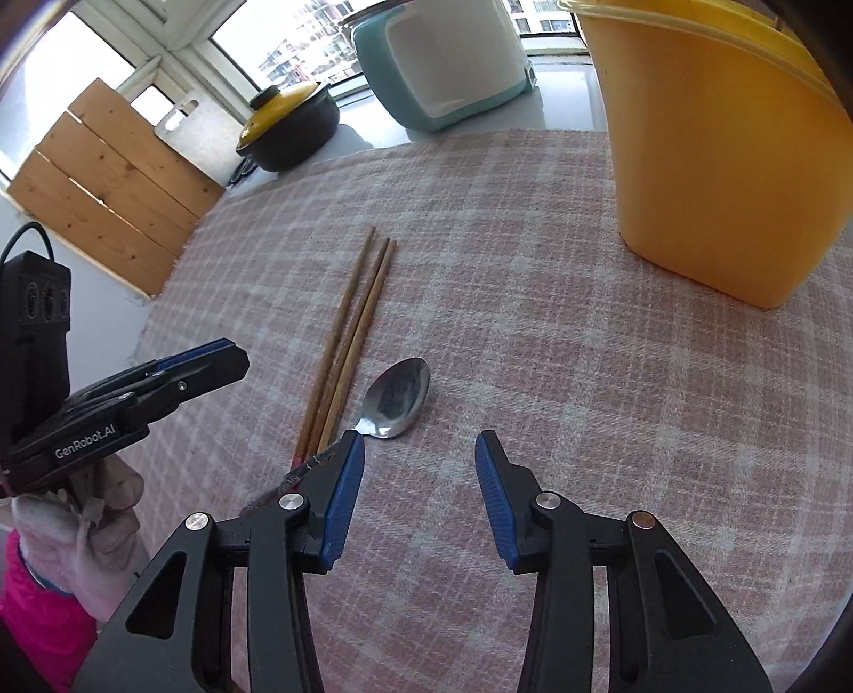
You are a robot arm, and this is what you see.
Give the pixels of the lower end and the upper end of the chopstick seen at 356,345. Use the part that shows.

323,450 and 395,241

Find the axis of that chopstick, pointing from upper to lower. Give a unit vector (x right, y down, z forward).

x=-0.25, y=0.91, z=-0.33

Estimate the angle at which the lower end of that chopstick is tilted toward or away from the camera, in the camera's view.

Toward by 18 degrees

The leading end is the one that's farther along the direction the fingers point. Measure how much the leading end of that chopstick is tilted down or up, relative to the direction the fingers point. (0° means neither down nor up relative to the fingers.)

Up by 57 degrees

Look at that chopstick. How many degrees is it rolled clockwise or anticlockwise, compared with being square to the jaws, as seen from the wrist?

Clockwise by 17 degrees

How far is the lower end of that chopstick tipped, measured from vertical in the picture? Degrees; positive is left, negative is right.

19

